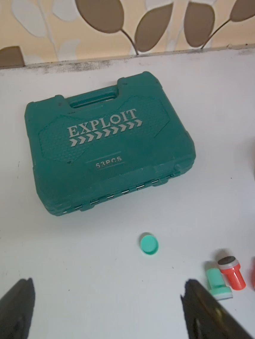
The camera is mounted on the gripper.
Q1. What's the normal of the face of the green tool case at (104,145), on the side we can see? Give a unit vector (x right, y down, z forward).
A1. x=0.05, y=-0.46, z=-0.89

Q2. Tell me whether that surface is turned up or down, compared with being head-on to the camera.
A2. Up

